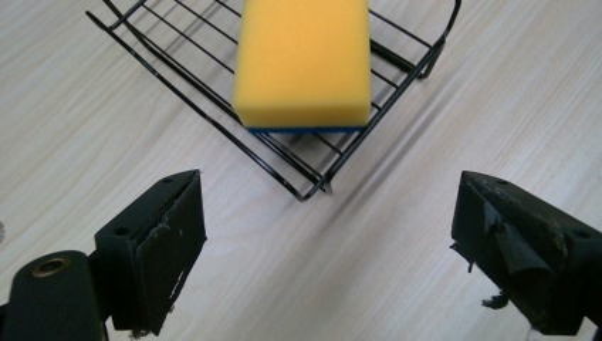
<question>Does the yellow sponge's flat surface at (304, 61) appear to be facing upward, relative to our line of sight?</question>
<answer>Yes</answer>
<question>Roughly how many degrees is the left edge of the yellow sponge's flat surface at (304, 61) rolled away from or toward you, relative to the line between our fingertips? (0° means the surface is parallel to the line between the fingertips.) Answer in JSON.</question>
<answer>{"direction": "away", "degrees": 6}</answer>
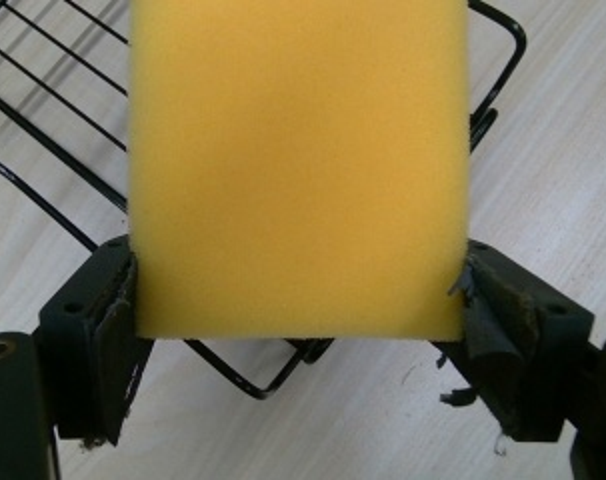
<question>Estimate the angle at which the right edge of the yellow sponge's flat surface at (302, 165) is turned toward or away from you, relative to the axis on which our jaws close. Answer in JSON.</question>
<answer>{"direction": "toward", "degrees": 1}</answer>
